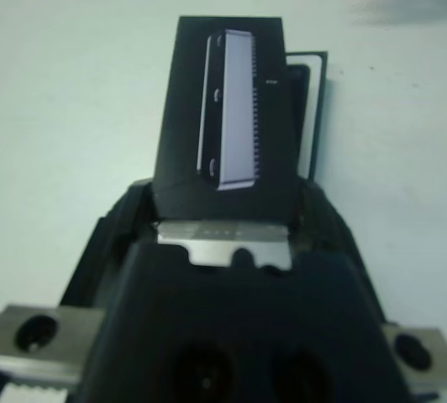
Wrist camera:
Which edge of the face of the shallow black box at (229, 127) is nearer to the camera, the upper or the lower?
the lower edge
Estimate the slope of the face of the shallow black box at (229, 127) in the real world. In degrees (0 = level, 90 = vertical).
10 degrees
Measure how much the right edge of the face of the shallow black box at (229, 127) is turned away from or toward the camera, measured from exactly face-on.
toward the camera by 1 degree
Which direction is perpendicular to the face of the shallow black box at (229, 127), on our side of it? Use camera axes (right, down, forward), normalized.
x=-0.03, y=-0.31, z=-0.95
